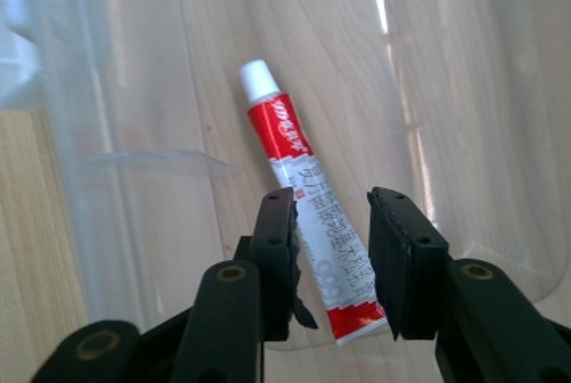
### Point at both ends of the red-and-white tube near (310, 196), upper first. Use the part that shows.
(251, 61) and (371, 332)

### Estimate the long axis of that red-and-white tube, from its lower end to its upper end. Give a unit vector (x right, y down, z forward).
[-0.41, -0.91, -0.08]

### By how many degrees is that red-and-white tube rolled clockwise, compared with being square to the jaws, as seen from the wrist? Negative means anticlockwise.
-25

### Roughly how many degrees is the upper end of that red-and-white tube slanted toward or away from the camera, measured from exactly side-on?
8° toward

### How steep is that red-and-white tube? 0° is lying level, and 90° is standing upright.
3°

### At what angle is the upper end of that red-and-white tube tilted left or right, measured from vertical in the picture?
24° left

